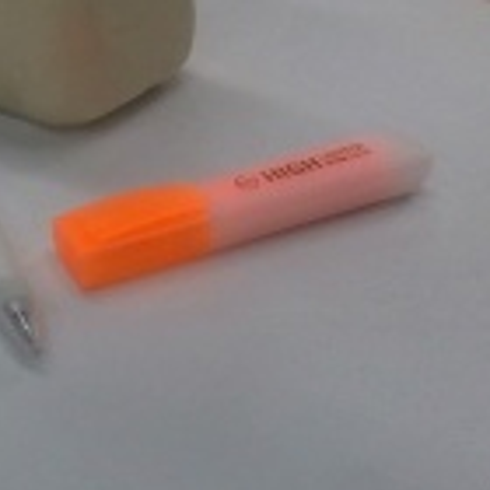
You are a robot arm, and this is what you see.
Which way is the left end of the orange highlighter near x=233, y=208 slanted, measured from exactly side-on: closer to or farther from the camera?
Closer

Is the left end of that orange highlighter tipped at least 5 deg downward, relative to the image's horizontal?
Yes

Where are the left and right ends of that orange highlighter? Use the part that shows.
x=58, y=255 and x=428, y=156

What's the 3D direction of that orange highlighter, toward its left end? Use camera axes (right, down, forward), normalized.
x=-0.86, y=0.22, z=-0.47

